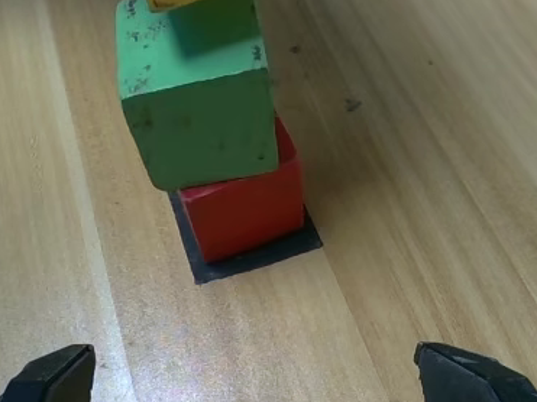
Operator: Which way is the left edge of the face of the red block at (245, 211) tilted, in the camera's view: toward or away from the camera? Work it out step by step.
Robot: Normal (right, down, forward): (0.36, 0.70, -0.62)
Result: toward the camera
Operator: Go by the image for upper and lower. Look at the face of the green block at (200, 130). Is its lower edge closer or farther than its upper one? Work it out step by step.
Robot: Normal (right, down, forward): (0.20, 0.76, -0.62)
Result: farther
